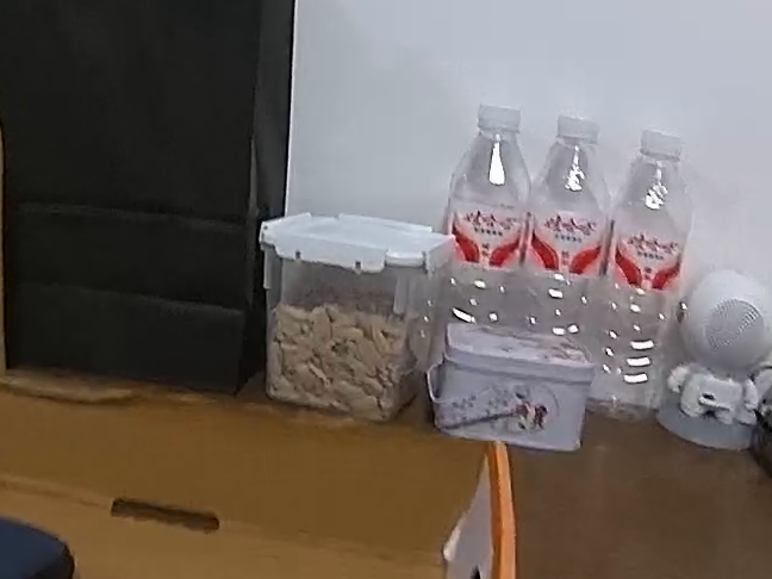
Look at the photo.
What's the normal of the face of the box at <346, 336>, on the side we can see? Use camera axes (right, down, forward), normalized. (-0.24, 0.17, -0.96)
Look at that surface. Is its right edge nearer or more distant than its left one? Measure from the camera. nearer
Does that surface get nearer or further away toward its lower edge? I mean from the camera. further away
